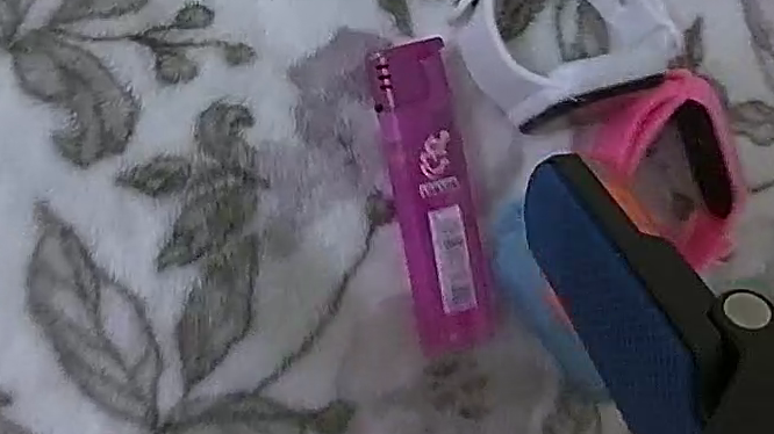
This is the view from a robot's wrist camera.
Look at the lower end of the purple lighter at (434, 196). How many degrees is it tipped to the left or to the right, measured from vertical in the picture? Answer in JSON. {"direction": "right", "degrees": 12}
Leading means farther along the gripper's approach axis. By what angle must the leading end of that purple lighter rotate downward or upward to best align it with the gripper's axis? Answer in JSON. {"turn": "down", "degrees": 62}
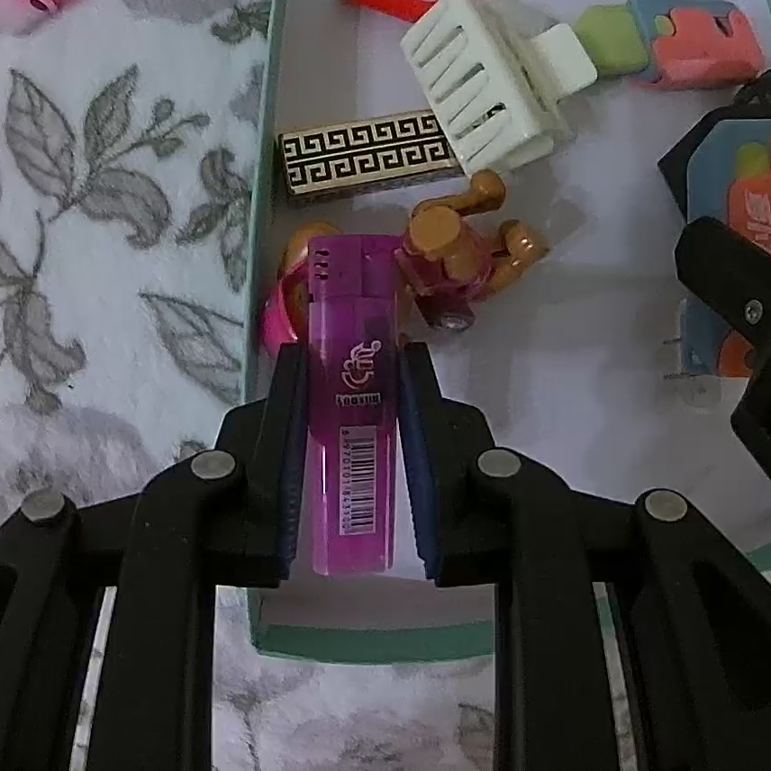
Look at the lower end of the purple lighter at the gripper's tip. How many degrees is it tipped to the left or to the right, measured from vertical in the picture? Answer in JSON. {"direction": "none", "degrees": 0}
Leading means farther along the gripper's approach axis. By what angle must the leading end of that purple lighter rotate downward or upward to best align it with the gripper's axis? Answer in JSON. {"turn": "down", "degrees": 65}
